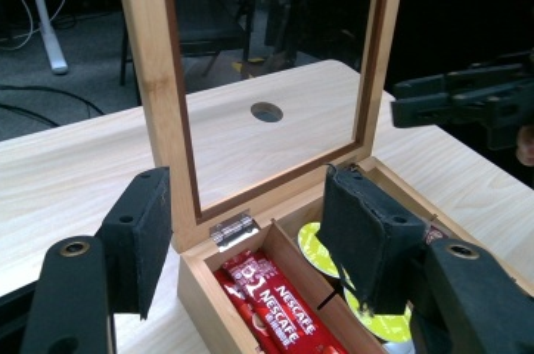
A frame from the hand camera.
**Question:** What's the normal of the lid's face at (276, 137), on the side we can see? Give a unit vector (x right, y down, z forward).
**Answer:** (0.66, 0.27, -0.70)

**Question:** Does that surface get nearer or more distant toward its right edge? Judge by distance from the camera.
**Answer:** more distant

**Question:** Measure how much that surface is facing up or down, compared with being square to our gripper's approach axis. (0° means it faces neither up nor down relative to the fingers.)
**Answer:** 1 deg down

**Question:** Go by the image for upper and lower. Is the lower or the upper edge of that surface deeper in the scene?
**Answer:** the lower edge

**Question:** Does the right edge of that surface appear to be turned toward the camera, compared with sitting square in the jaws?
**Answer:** no

